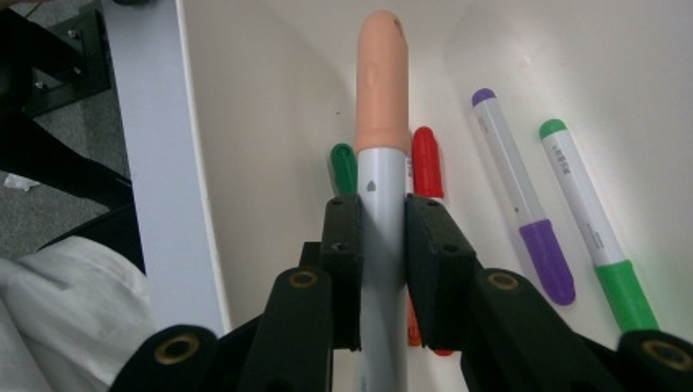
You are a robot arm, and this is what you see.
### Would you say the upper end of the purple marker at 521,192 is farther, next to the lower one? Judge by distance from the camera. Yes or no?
Yes.

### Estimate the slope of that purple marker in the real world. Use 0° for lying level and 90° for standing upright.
3°.

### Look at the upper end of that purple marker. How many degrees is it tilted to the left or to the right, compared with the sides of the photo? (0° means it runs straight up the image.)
Left by 21°.

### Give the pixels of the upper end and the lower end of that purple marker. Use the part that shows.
480,90 and 564,304

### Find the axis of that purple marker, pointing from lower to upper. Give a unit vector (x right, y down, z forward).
[-0.23, -0.93, 0.27]

